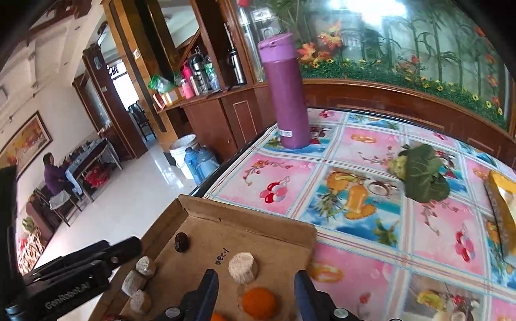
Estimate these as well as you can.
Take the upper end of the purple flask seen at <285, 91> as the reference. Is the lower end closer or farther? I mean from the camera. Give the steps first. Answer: Ends: lower <297, 148>; upper <270, 35>
Axis, upper to lower (right, down, forward): [0.25, 0.83, 0.49]
Result: Farther
